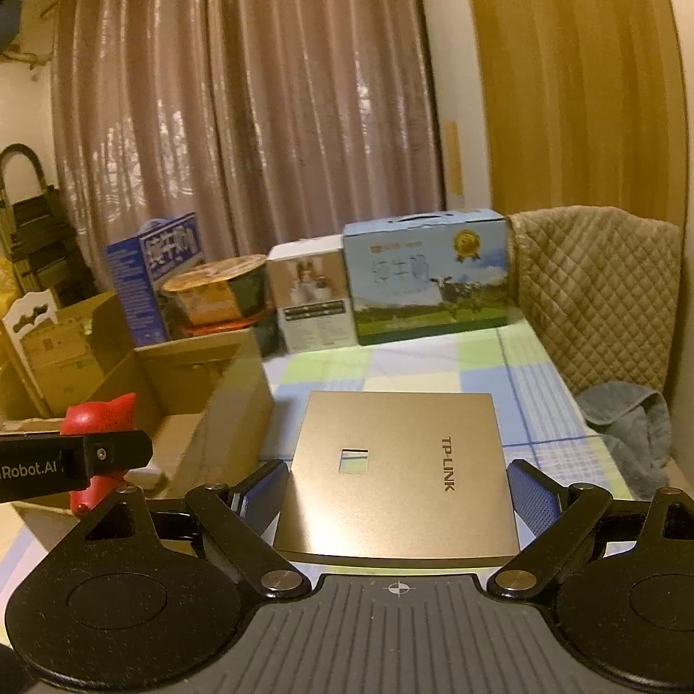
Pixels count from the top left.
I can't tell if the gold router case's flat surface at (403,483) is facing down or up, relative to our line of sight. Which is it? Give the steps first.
Normal (right, down, forward): (-0.08, -0.81, -0.59)
Result: up
